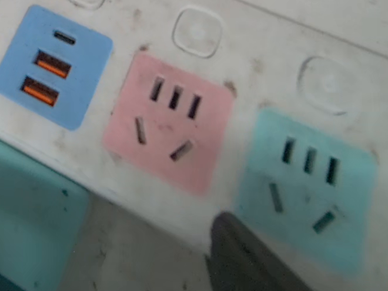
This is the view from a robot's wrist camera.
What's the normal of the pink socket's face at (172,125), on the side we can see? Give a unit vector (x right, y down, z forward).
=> x=0.24, y=-0.12, z=-0.96
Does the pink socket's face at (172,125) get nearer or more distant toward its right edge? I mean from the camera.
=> more distant
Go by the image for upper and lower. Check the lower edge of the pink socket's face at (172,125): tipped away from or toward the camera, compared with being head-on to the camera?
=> toward
